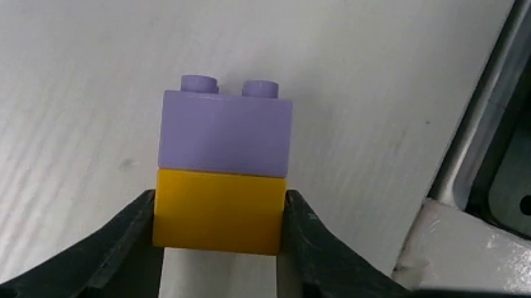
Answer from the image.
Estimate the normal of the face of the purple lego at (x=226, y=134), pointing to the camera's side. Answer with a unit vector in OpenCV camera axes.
(0.04, 0.03, -1.00)
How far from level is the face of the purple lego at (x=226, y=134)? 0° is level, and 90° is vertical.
3 degrees.
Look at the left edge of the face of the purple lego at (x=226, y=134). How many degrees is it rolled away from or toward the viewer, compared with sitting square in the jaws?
Away by 1 degree.
